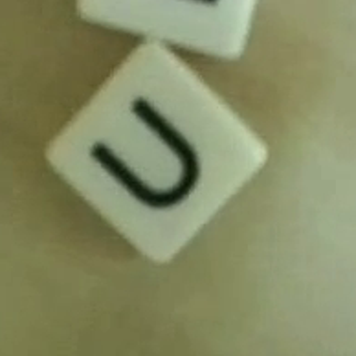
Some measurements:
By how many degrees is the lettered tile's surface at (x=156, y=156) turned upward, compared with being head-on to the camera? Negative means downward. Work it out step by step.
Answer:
Normal (right, down, forward): x=-0.10, y=0.15, z=-0.98
Result: -8
